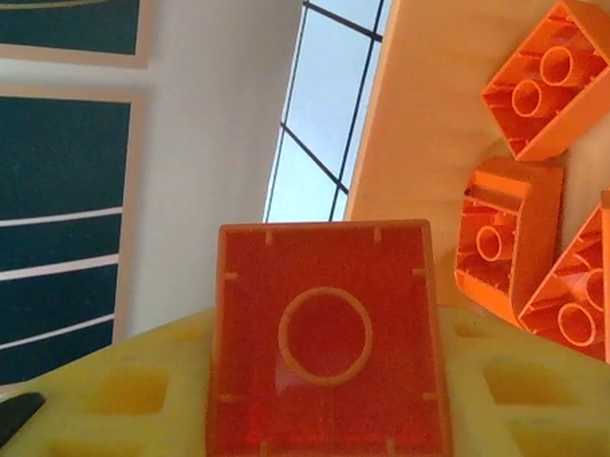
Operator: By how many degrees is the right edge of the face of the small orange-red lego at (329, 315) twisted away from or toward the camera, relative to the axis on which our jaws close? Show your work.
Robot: Normal (right, down, forward): [-0.07, -0.19, -0.98]
Line between the fingertips: [1.00, -0.02, -0.04]
Result: 2° toward
